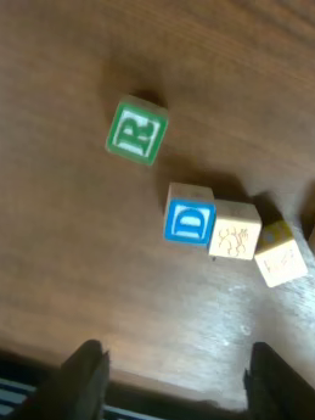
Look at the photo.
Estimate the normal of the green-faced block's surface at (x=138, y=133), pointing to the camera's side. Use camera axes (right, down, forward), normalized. (-0.04, 0.43, -0.90)
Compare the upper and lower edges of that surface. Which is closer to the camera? Upper
